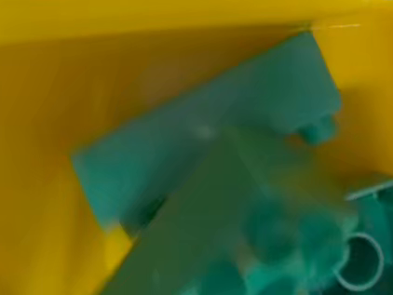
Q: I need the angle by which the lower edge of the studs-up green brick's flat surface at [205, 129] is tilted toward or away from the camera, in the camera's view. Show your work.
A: Normal (right, down, forward): (-0.07, 0.15, -0.99)
Result: 7° away
